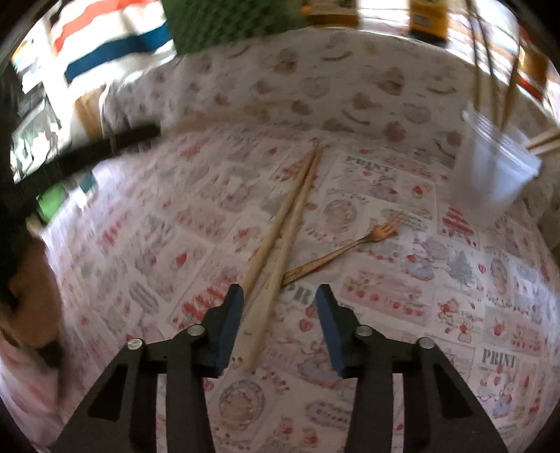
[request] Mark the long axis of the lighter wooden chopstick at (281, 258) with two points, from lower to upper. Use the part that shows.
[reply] (240, 368) and (320, 147)
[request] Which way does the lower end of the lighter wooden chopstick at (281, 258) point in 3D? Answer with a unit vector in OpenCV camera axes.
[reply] (-0.31, 0.77, -0.56)
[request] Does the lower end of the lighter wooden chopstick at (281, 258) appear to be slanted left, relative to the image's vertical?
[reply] yes
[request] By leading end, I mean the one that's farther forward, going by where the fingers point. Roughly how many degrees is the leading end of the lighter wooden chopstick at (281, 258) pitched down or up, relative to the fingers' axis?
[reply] up by 42 deg
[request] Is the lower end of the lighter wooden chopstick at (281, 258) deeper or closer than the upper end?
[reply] closer
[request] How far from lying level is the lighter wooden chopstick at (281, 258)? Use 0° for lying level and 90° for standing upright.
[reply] 0 deg
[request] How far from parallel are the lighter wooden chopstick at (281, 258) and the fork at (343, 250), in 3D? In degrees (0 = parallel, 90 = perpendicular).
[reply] 49 deg
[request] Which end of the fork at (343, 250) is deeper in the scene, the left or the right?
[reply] the right end
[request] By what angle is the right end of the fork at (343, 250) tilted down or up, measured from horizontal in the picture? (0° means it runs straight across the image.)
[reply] up by 26 deg
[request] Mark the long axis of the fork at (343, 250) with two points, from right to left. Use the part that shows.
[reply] (406, 218) and (279, 280)
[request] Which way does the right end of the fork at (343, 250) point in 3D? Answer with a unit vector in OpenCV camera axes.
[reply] (0.91, -0.38, 0.15)
